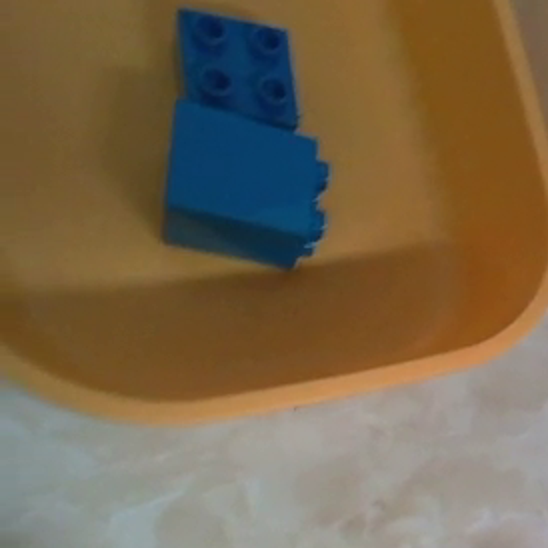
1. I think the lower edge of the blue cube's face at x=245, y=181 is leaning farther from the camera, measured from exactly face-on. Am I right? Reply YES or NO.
NO
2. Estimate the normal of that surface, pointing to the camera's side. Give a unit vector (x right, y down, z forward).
x=0.14, y=-0.31, z=-0.94
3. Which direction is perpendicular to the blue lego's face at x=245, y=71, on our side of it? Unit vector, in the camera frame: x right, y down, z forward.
x=0.14, y=-0.34, z=-0.93
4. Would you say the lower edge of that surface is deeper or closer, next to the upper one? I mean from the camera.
Closer.
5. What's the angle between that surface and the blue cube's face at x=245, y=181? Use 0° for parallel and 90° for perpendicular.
2 degrees.
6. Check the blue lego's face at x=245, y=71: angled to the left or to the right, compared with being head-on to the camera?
Right.
